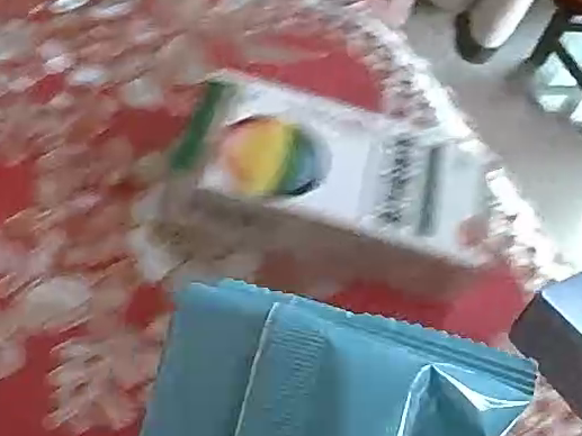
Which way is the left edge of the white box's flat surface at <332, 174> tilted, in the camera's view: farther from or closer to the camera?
Closer
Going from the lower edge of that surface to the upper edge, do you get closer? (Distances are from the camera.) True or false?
False
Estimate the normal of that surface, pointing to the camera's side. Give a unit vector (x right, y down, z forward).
[0.18, -0.55, -0.81]
